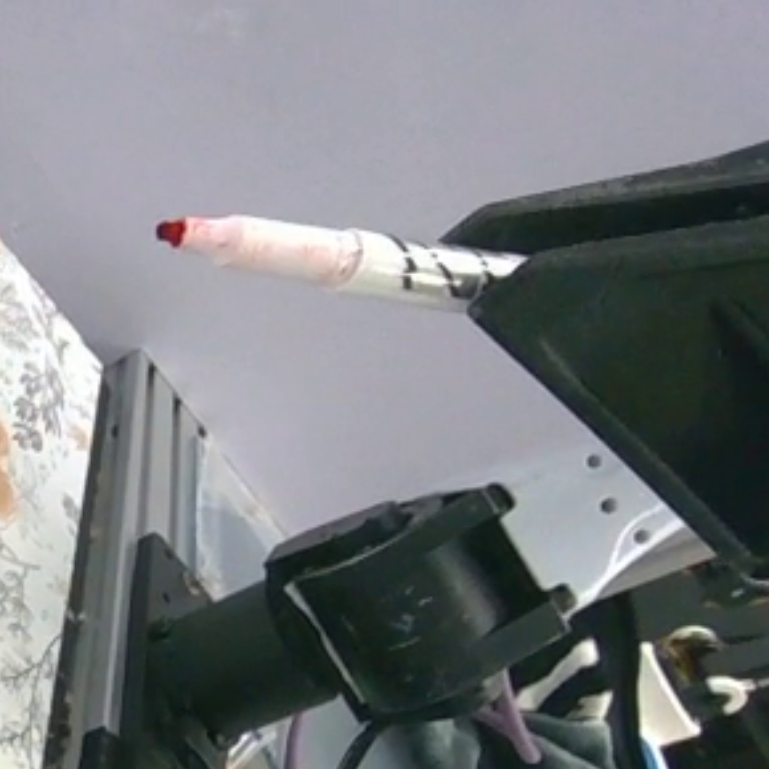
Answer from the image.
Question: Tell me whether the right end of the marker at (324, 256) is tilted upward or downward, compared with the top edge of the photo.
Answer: Downward

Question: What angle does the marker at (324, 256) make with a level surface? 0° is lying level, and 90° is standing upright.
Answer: 32 degrees

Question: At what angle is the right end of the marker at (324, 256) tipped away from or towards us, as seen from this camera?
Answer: 30 degrees away from us

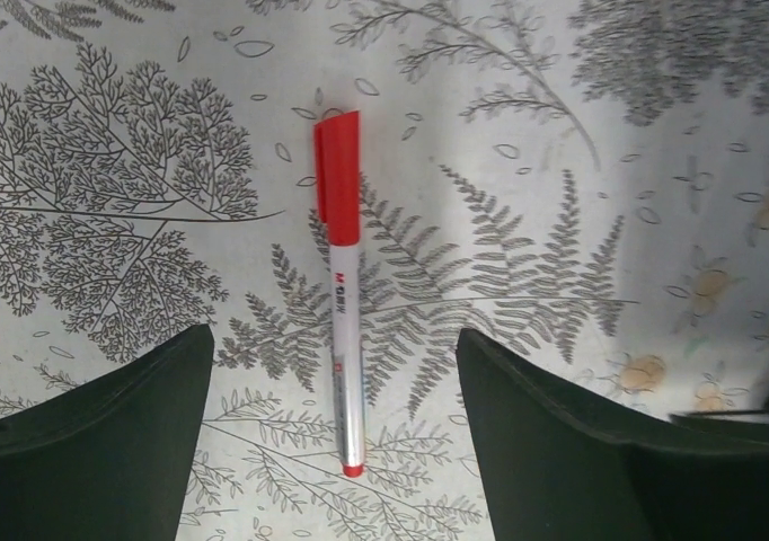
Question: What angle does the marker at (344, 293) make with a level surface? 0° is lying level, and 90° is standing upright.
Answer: 1 degree

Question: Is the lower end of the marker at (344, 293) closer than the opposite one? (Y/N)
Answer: N

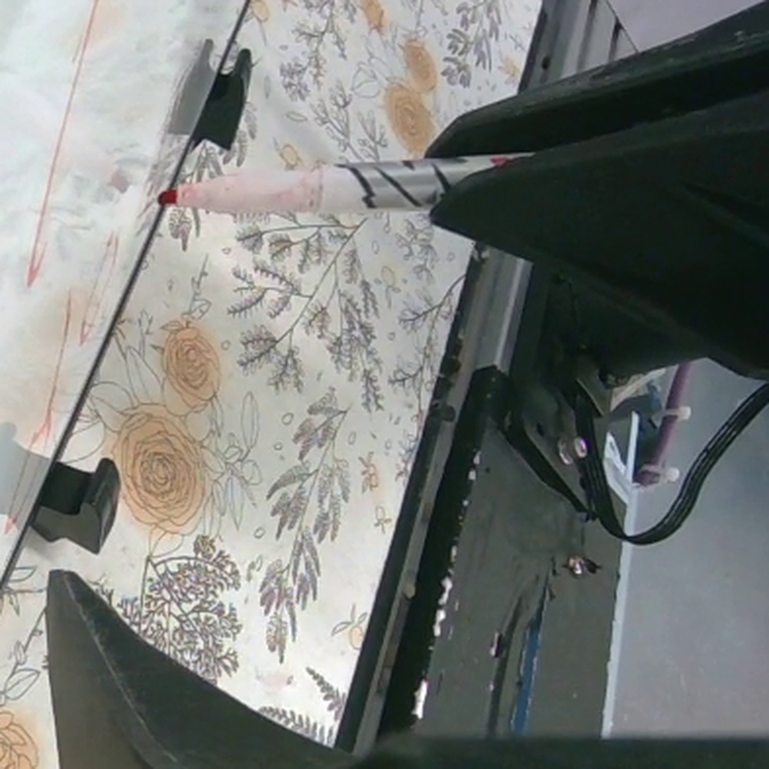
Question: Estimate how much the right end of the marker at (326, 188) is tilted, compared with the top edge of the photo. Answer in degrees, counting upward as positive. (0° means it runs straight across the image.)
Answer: 4

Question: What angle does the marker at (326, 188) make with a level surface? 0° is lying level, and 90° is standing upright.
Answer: 48 degrees

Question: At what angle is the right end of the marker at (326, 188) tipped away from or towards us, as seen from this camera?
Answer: 4 degrees away from us

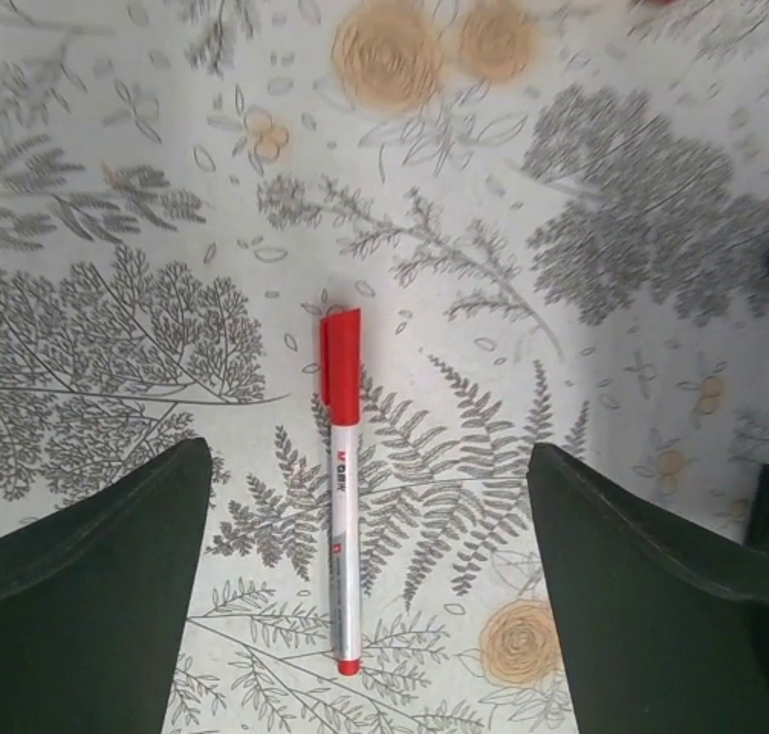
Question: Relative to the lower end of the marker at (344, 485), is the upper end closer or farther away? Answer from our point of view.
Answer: Closer

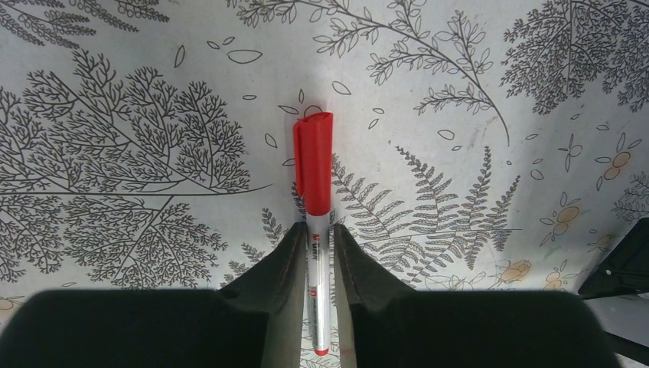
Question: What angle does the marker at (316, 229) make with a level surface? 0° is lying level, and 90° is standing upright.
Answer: 0 degrees

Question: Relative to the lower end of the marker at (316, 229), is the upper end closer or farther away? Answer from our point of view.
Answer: Closer

